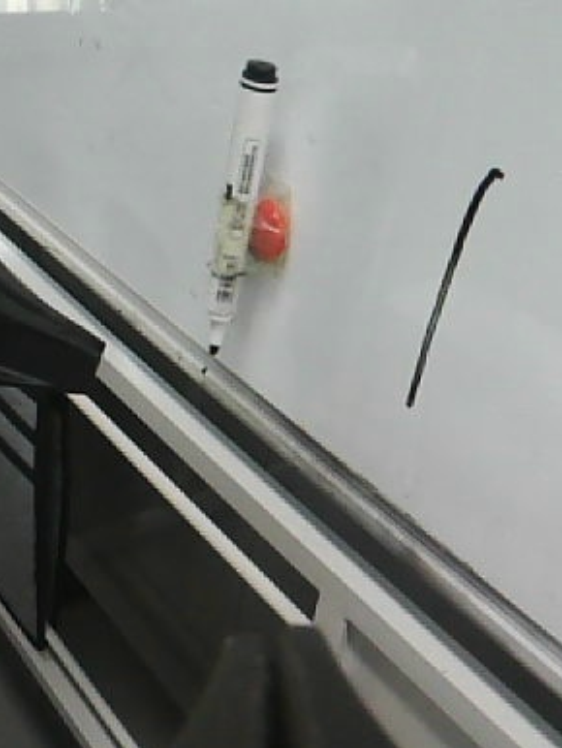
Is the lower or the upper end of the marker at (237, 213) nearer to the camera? upper
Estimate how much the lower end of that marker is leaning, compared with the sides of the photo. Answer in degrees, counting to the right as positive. -9
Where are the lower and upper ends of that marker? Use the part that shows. (214, 354) and (262, 60)
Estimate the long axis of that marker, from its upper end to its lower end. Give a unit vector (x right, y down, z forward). [-0.19, 0.87, 0.45]
